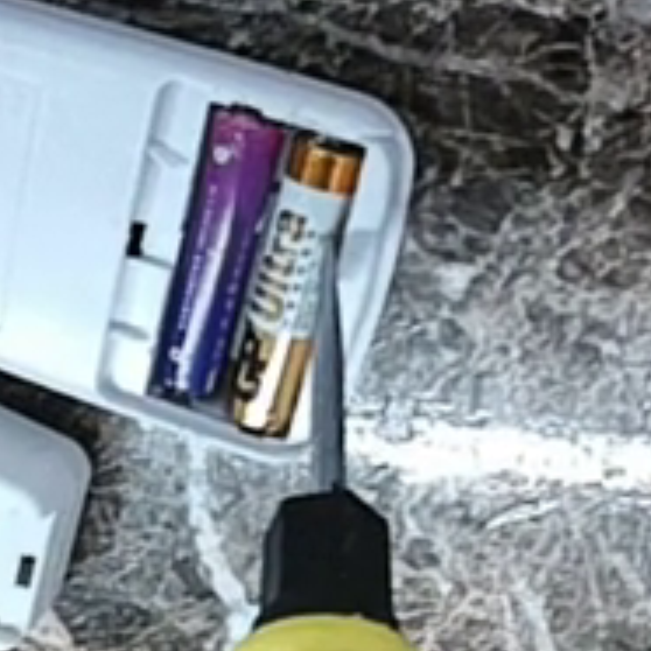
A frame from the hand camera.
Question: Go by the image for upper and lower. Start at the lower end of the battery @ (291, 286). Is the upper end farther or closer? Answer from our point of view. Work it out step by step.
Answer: Ends: upper (328, 139); lower (255, 433)
Axis, lower to upper (right, down, forward): (0.24, -0.90, -0.37)
Result: Closer

